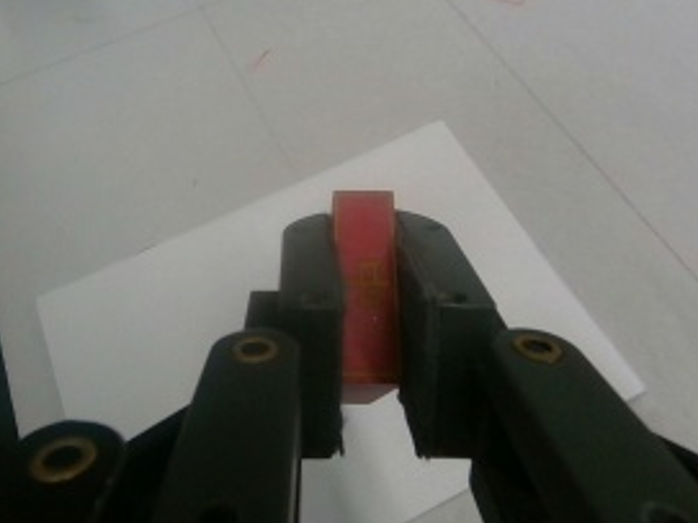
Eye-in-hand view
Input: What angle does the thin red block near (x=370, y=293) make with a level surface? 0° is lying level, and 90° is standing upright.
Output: 2°
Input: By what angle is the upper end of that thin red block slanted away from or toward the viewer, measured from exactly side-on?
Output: 20° away
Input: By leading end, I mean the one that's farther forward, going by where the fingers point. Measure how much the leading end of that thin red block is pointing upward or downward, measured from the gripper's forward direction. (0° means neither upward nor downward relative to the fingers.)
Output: 46° up
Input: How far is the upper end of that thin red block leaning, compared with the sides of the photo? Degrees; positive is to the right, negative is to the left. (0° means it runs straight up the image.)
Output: -2
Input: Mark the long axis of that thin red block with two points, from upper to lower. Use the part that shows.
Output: (x=366, y=190) and (x=373, y=400)
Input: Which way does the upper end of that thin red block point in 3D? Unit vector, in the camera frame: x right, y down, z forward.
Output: x=-0.01, y=-0.93, z=0.38
